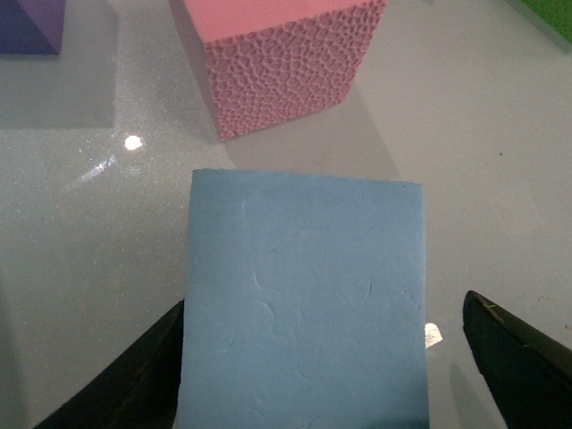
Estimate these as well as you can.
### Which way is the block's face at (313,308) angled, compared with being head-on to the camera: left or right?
Right

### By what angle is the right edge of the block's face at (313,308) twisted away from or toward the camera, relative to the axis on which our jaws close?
Away by 3°

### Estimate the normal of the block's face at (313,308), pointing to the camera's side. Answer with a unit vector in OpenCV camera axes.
[0.08, -0.27, -0.96]

